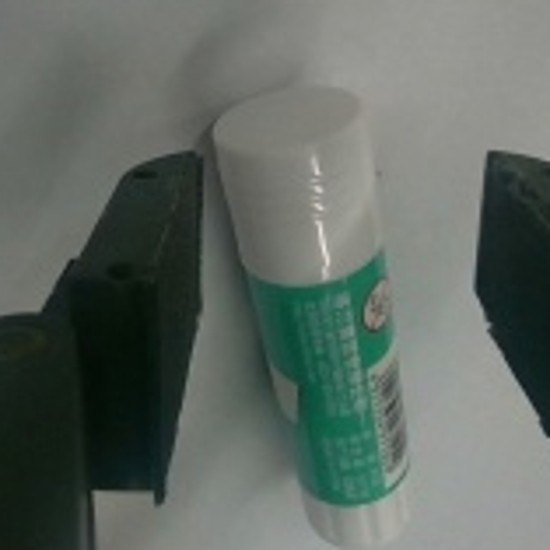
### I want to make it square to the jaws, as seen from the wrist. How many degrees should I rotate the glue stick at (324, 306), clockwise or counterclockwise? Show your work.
Ends: lower (367, 546); upper (285, 89)
Axis, upper to lower (right, down, forward): (0.17, 0.84, 0.51)
Fingers: (-0.01, -0.43, 0.90)
Result: turn it clockwise by 11 degrees

